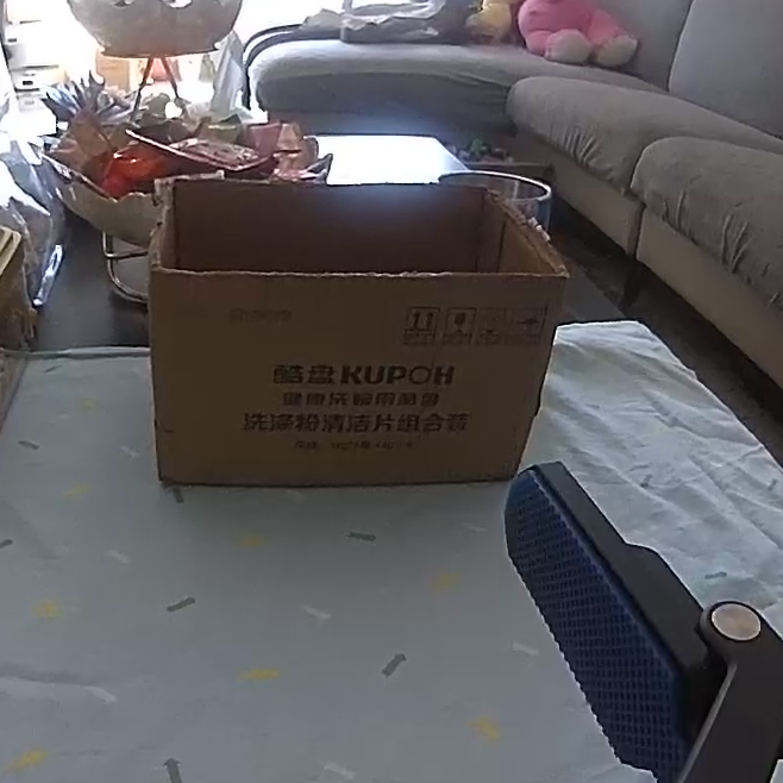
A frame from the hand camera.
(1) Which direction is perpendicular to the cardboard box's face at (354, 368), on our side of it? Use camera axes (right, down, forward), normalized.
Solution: (0.16, 0.59, -0.79)
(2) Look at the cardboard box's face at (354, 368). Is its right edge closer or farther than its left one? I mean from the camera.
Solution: Farther.
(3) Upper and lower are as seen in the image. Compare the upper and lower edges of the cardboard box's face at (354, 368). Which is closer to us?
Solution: Upper.
